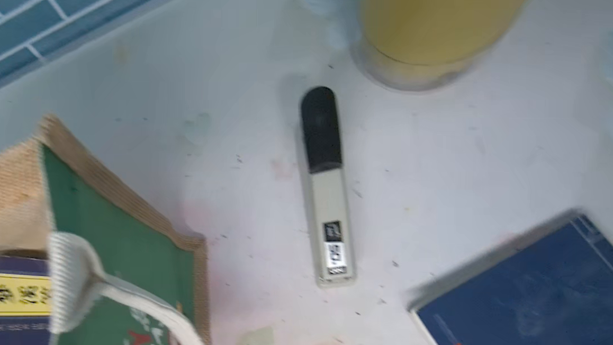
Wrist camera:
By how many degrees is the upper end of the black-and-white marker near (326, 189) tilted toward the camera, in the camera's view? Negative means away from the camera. -4
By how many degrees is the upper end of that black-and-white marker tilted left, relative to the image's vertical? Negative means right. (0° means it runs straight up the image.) 6
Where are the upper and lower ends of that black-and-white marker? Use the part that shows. (315, 87) and (336, 285)
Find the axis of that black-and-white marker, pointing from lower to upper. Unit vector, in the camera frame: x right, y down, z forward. [-0.16, -0.98, 0.11]
